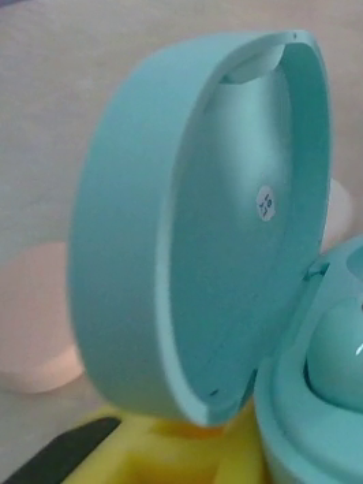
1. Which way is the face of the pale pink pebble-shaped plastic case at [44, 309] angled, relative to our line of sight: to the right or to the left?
to the left
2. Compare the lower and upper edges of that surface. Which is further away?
the upper edge
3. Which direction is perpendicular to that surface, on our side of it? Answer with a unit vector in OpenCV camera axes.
[-0.15, -0.59, -0.80]
